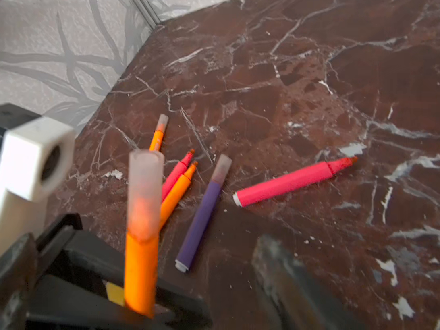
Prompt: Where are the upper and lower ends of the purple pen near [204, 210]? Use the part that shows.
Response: [227, 156] and [179, 270]

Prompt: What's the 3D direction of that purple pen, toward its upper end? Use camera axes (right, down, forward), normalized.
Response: (0.40, -0.84, 0.37)

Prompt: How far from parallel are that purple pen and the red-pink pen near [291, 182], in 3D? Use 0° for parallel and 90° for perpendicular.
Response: 54°

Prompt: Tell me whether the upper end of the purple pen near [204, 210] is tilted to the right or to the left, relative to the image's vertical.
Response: To the right

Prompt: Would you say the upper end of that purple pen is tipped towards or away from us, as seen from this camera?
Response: Away from us

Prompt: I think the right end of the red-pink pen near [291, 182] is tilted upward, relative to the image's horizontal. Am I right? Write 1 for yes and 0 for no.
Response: 1

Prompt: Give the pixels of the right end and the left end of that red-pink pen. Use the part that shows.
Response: [357, 158] and [234, 202]

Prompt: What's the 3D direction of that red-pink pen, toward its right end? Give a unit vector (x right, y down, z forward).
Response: (0.90, -0.37, -0.22)

